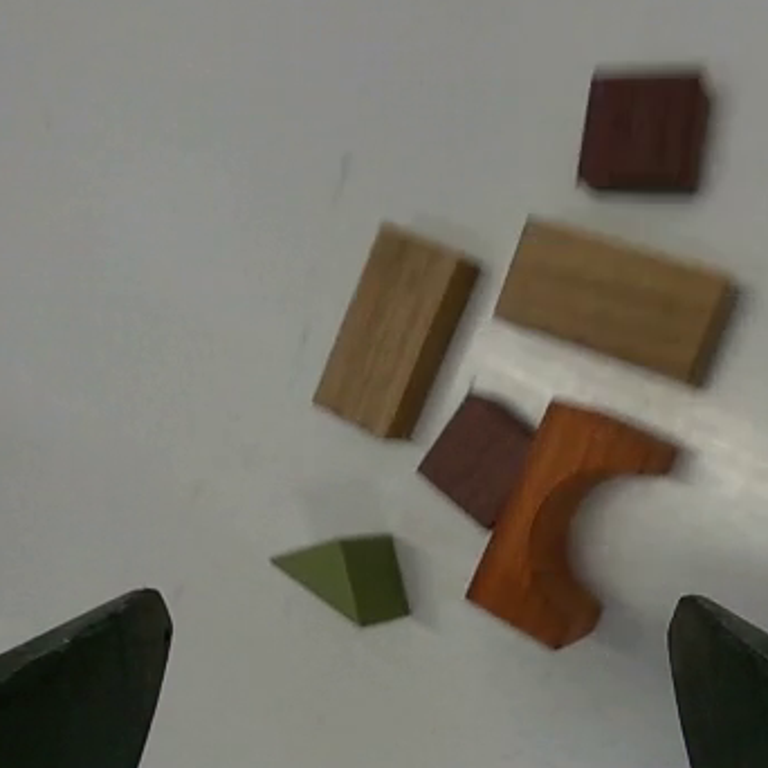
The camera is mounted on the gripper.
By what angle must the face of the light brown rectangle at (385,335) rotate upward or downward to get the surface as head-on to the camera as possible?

turn it downward by 9 deg

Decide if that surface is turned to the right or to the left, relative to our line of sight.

to the left

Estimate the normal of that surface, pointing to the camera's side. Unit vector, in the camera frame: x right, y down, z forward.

[-0.49, -0.09, -0.87]

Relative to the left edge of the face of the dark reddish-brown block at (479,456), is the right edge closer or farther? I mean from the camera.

closer

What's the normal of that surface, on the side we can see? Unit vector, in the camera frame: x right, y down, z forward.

[-0.51, -0.11, -0.85]

